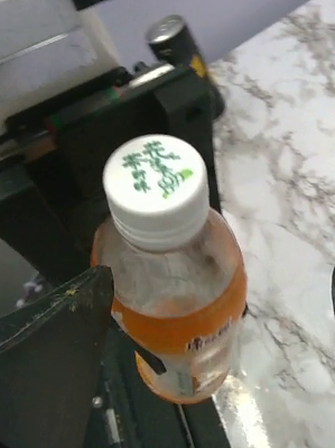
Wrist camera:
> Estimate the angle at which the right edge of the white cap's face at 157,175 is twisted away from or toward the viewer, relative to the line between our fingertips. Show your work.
Normal (right, down, forward): x=-0.10, y=-0.50, z=-0.86
Line between the fingertips: x=0.99, y=-0.01, z=-0.16
Result: Away by 3 deg
